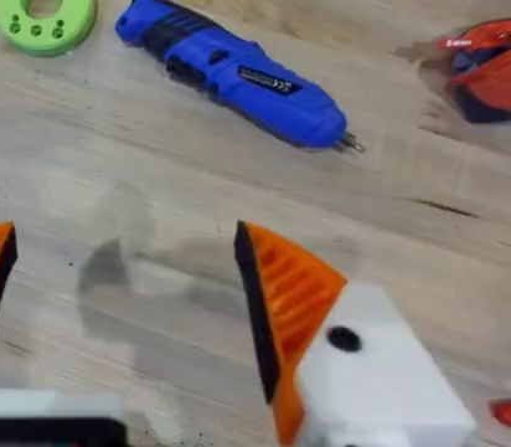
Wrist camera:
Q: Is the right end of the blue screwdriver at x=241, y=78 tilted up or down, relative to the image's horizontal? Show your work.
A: Ends: right x=361, y=153; left x=125, y=5
Result: down
